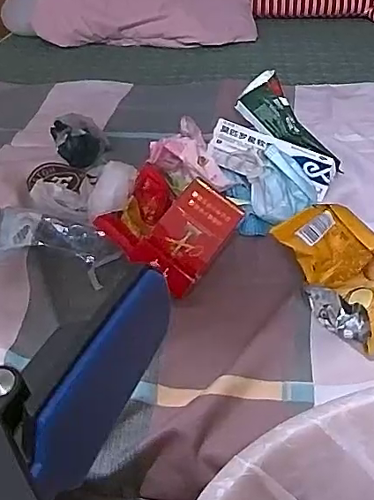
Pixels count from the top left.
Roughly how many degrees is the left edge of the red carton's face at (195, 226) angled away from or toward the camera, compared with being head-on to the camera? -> 5 degrees toward
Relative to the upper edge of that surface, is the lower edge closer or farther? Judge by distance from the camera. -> closer
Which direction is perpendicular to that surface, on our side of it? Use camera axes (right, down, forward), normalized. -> [0.06, -0.32, -0.94]
